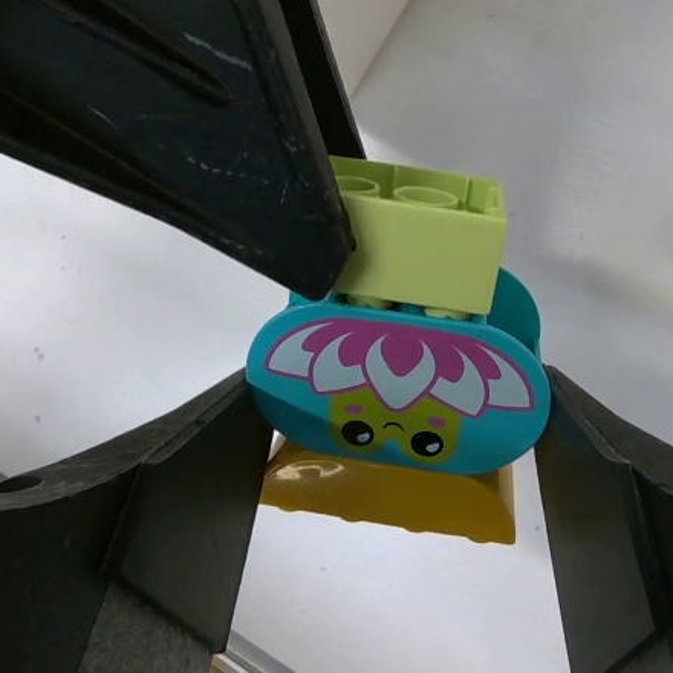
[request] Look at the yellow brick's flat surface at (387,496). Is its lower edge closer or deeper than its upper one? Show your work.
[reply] Normal (right, down, forward): [-0.22, 0.31, -0.93]
Result: Deeper.
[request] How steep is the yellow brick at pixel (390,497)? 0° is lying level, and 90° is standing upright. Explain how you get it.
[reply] Ends: right (517,517); left (264,476)
Axis, left to right (right, down, forward): [0.97, 0.15, -0.18]
Up: [-0.42, 0.07, -0.91]
Result: 14°.
